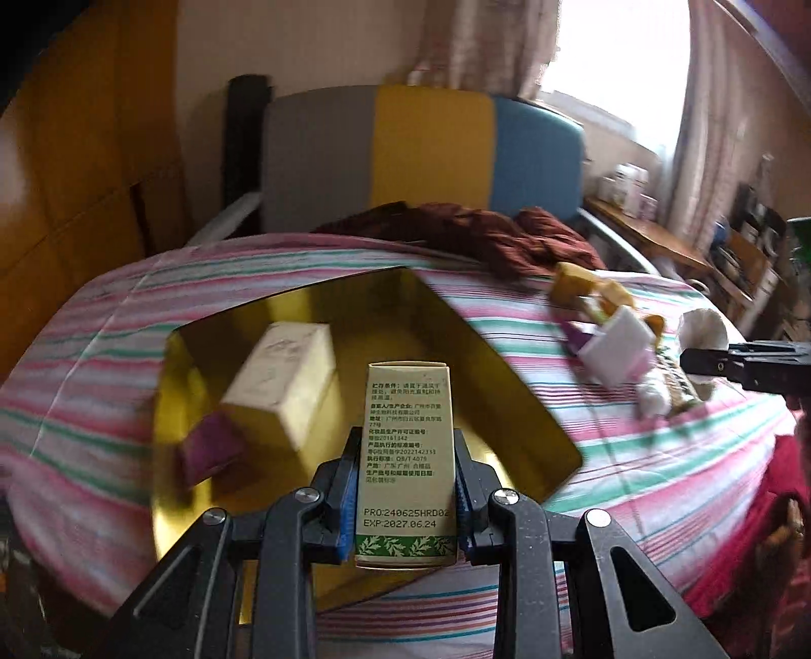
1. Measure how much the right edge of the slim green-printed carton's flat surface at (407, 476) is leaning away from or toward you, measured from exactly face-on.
1° away.
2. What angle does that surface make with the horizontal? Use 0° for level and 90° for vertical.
12°.
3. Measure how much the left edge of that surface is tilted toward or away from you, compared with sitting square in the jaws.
0°.
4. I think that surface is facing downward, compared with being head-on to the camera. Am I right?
No.
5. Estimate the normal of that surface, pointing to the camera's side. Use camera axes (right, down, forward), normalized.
x=0.01, y=-0.64, z=-0.77
